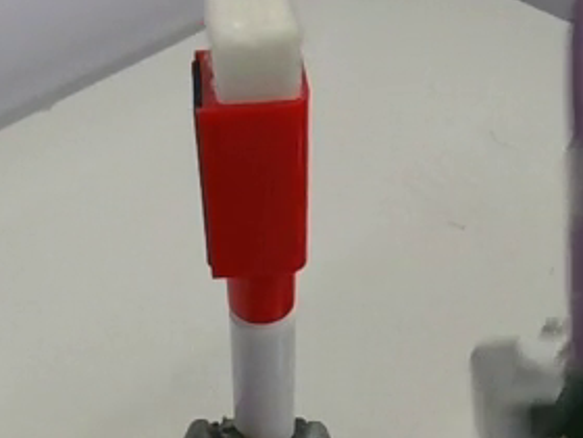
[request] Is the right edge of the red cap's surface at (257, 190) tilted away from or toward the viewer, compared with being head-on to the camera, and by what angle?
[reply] 2° away
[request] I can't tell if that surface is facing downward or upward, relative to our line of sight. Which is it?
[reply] down
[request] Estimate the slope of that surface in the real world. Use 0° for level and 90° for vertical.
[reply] 79°
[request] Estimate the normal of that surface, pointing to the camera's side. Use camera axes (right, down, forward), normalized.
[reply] (0.06, 0.49, -0.87)
